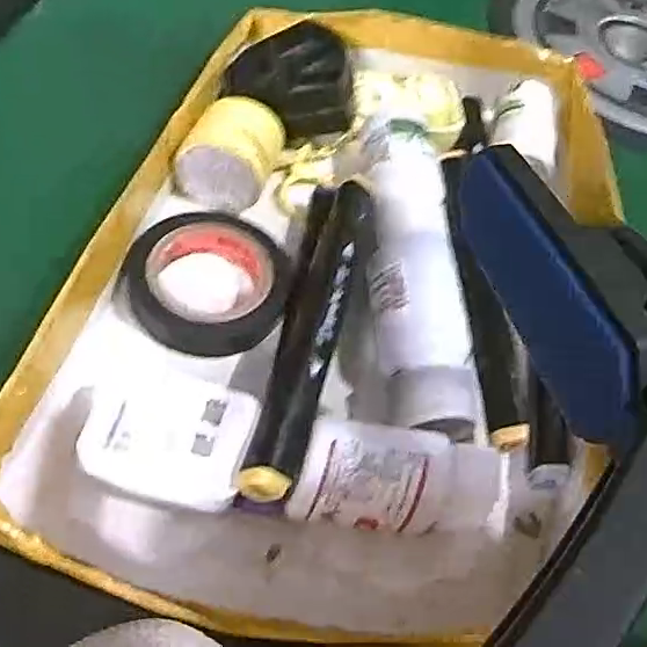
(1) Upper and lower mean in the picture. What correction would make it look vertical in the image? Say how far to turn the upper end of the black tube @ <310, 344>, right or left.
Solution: turn it left by 18°
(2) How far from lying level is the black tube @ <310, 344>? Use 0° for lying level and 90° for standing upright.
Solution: 2°
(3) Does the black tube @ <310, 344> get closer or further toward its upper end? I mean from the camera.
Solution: further
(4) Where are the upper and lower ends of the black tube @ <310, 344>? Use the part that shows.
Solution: <356, 182> and <254, 501>
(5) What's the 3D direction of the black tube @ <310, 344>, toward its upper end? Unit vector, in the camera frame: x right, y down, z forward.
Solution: [0.21, -0.78, 0.59]
